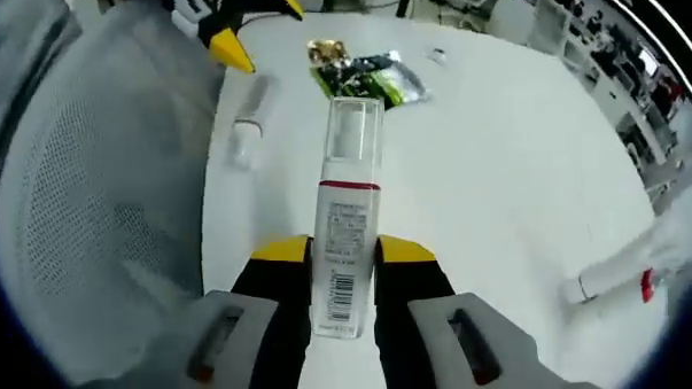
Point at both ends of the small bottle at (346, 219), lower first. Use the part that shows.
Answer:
(333, 337) and (357, 97)
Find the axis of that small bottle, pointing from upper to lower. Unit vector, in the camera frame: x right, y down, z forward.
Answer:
(-0.09, 1.00, 0.04)
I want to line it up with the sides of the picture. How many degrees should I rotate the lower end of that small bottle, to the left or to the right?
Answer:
Turn it to the right by 6°
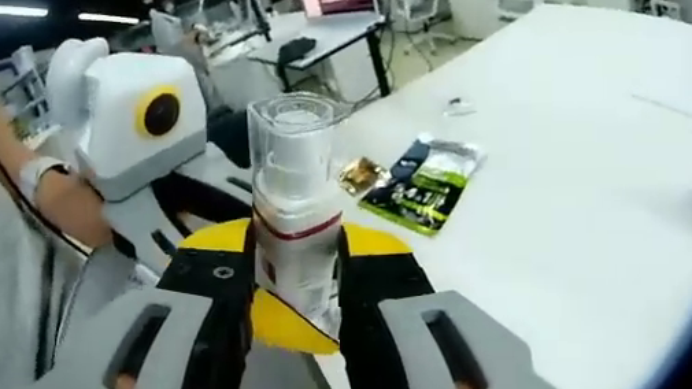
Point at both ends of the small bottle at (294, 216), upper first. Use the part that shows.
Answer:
(286, 94) and (303, 335)
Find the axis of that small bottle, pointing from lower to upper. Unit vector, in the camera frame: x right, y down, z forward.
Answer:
(0.02, -0.83, -0.56)
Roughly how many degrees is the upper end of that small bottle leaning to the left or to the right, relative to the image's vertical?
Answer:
To the left by 4°
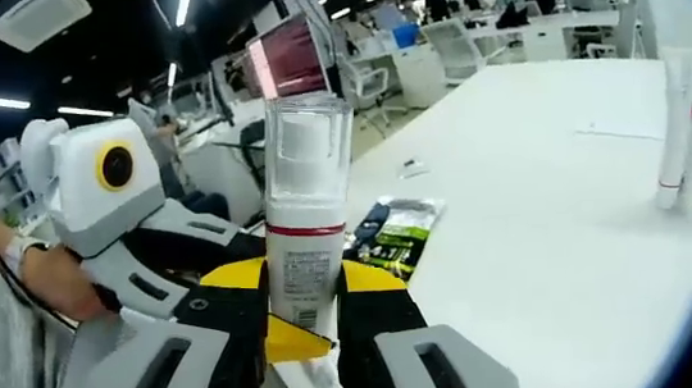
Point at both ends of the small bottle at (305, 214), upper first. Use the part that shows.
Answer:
(308, 93) and (300, 333)
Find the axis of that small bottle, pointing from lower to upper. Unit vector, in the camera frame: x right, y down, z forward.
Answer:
(0.07, -0.94, -0.32)
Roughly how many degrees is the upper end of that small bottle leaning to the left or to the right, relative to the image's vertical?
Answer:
To the right by 2°
